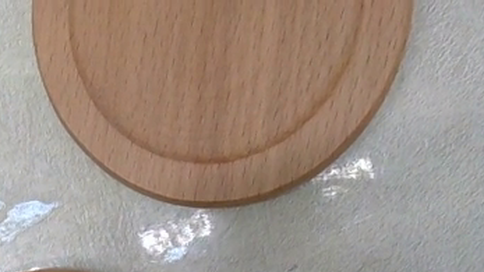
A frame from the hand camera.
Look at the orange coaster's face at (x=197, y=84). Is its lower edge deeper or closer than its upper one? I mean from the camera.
closer
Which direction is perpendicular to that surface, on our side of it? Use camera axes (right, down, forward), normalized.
[-0.02, -0.19, -0.98]
